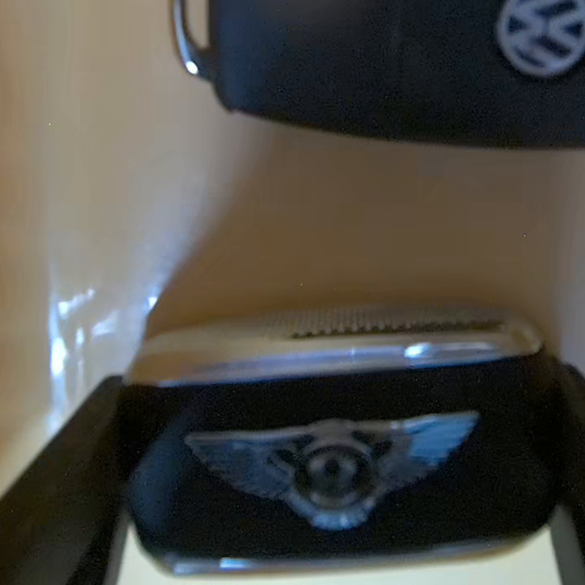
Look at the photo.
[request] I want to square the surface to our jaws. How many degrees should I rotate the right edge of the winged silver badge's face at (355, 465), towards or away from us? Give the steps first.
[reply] Normal (right, down, forward): (-0.04, 0.32, -0.95)
Line between the fingertips: (1.00, 0.02, -0.05)
Result: turn it 1° towards us
